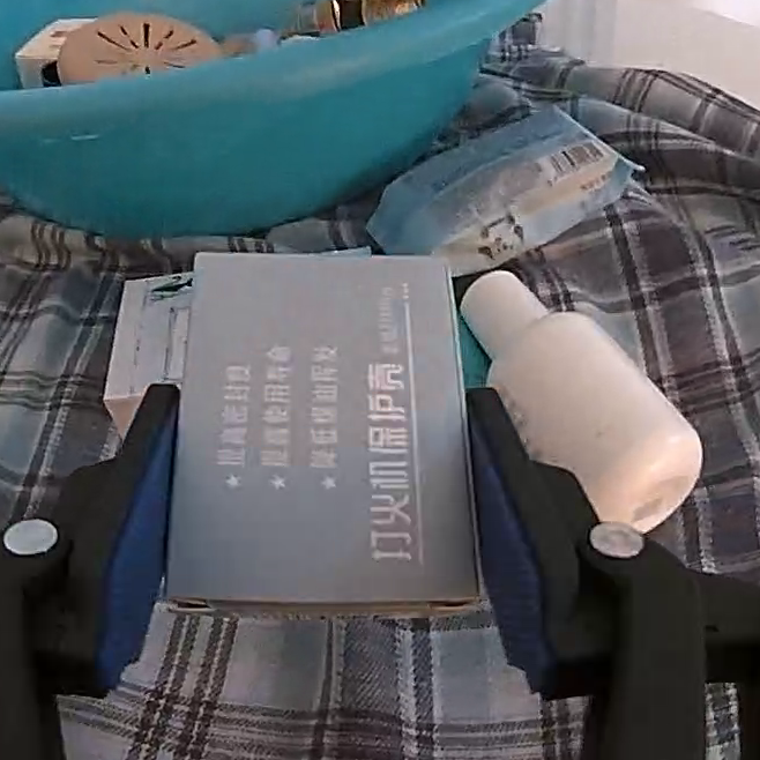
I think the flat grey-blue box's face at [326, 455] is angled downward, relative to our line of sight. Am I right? No.
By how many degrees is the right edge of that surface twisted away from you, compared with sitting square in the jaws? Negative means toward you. -1
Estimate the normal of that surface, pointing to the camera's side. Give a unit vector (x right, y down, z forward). (0.07, -0.42, -0.90)
